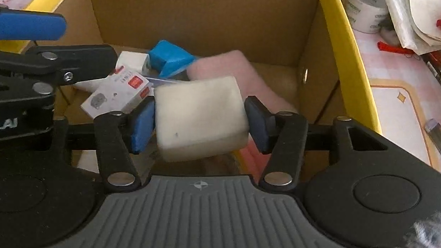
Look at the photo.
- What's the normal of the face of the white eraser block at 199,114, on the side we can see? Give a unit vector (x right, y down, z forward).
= (0.04, -0.35, -0.94)
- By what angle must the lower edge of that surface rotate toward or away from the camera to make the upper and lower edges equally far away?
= Turn it 22° away from the camera.
